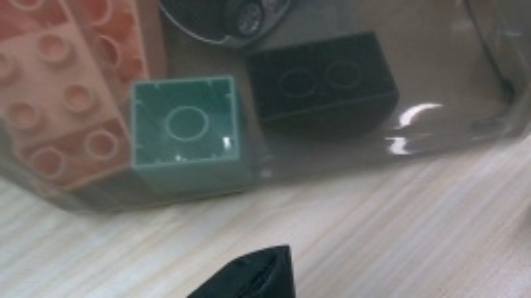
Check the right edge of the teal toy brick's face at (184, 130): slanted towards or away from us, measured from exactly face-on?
Towards.

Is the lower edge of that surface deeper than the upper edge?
No.

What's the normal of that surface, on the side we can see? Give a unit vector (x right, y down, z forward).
x=-0.18, y=-0.47, z=-0.86

